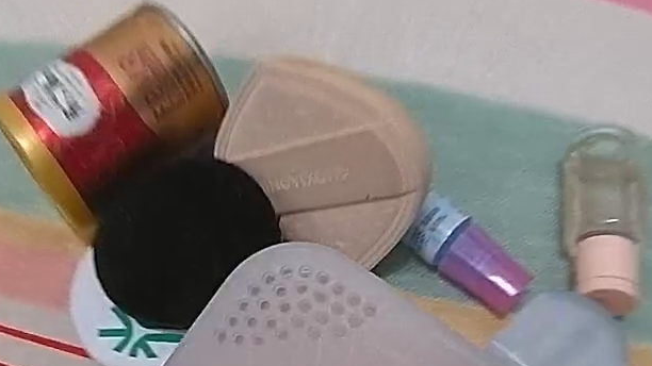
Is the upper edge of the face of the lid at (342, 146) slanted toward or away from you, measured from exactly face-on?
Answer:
Toward me.
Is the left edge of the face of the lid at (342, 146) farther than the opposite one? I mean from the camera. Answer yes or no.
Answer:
Yes.
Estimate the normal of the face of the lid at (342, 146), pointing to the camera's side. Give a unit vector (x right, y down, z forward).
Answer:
[-0.47, 0.36, -0.81]
